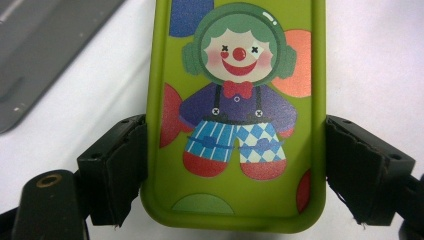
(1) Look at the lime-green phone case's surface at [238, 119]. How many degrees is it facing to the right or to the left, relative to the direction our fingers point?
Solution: 5° left
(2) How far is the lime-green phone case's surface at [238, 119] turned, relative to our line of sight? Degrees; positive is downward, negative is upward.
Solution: -6
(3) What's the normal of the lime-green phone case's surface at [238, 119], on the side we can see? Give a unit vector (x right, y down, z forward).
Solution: [-0.08, -0.09, -0.99]
